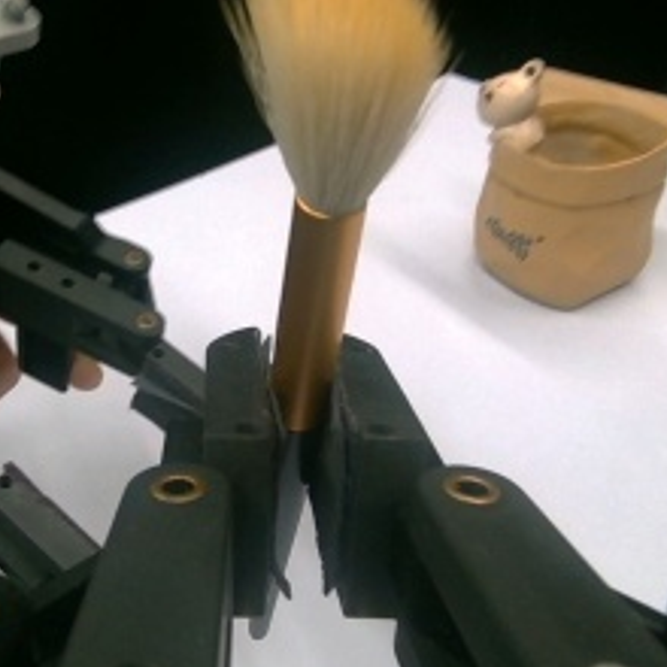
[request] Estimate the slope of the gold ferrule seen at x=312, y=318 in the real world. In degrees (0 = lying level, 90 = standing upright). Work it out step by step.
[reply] Ends: upper x=330, y=204; lower x=295, y=429
Axis, lower to upper (right, down, forward): (0.15, -0.85, -0.51)
Up: (-0.09, -0.77, -0.64)
Result: 74 deg
